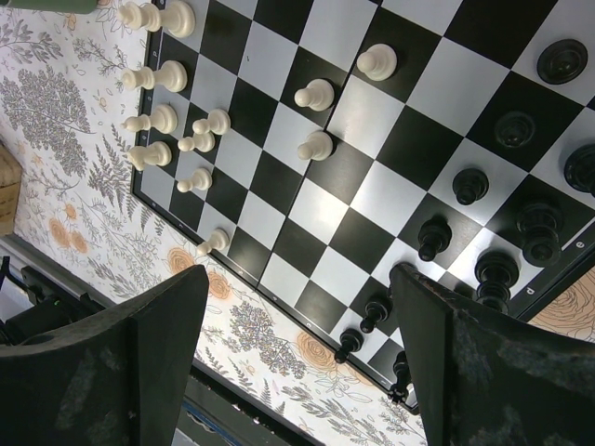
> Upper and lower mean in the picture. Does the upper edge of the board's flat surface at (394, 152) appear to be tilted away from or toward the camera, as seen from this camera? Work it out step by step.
Normal (right, down, forward): x=-0.50, y=0.36, z=-0.79
Result: Toward
